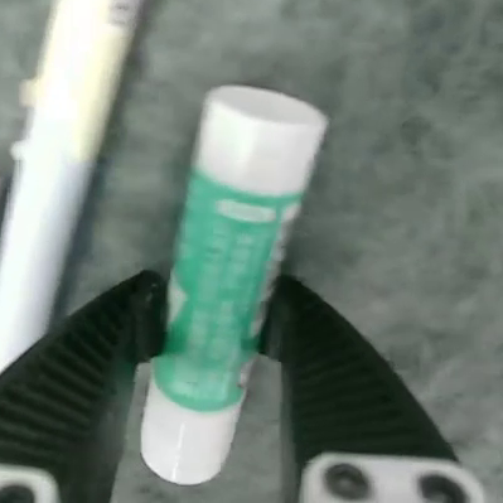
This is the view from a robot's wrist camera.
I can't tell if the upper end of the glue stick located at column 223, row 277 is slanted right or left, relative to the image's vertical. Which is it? right
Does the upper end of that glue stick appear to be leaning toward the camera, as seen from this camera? yes
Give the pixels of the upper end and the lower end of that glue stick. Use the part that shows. column 269, row 90 and column 172, row 482
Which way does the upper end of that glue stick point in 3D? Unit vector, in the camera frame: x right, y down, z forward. x=0.23, y=-0.86, z=-0.46
